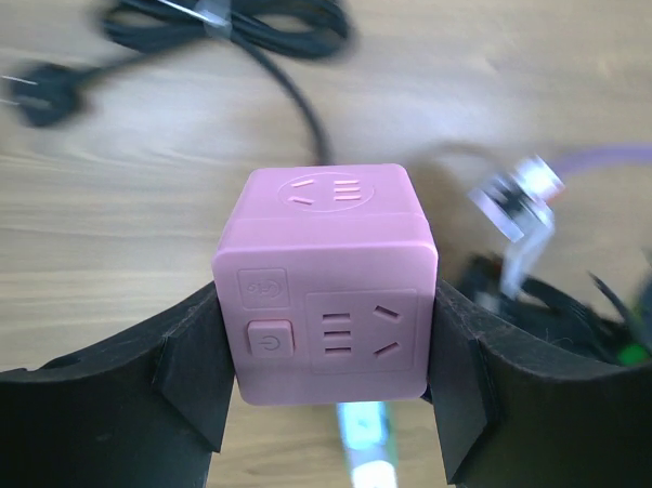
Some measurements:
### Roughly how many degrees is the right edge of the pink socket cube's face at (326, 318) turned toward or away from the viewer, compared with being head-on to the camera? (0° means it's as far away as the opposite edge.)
2 degrees toward.

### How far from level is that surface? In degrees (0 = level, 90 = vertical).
16 degrees.

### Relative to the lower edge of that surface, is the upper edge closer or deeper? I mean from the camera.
Closer.

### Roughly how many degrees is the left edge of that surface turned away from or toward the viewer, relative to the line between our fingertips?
1 degree toward.

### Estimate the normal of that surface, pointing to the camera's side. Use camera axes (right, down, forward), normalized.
(-0.03, 0.48, -0.87)

